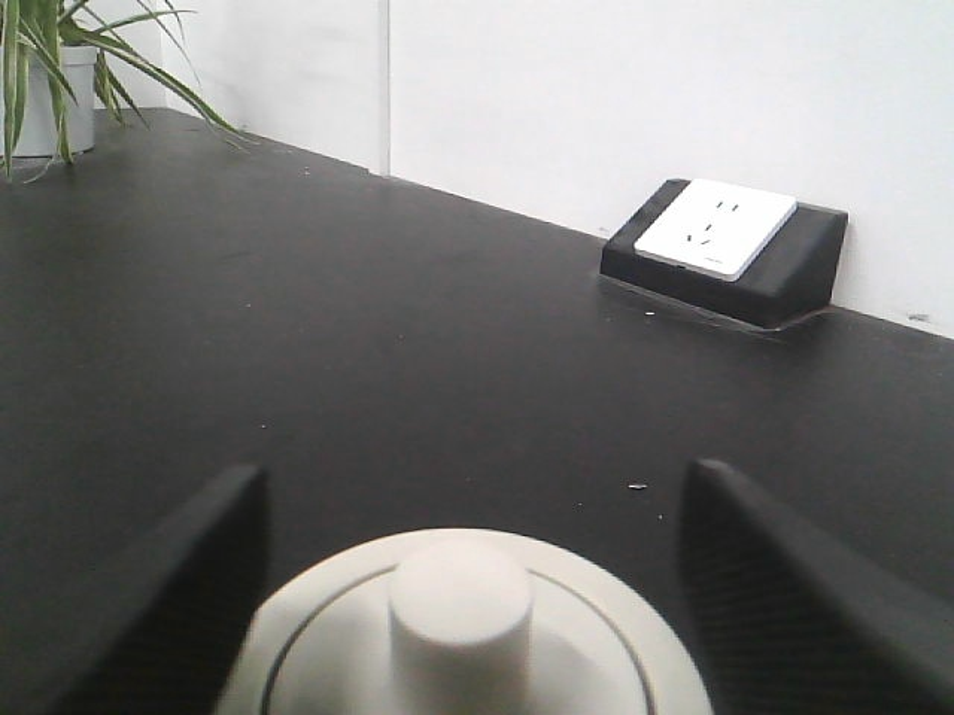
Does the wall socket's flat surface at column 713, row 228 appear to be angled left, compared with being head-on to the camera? yep
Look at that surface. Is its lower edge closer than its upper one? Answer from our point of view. yep
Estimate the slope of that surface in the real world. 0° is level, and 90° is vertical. 31 deg
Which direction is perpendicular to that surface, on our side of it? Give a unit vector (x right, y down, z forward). [-0.36, -0.64, -0.68]
